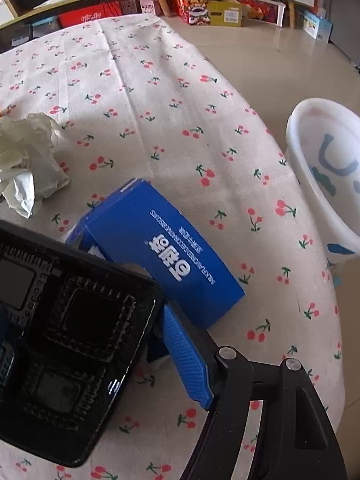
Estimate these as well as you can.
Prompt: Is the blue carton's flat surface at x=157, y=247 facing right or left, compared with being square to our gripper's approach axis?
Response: left

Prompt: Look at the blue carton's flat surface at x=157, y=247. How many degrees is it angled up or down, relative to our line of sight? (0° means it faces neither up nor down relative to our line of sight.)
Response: up by 16 deg

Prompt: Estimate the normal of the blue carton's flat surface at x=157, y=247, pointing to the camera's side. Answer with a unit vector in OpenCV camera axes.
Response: [0.03, -0.31, -0.95]

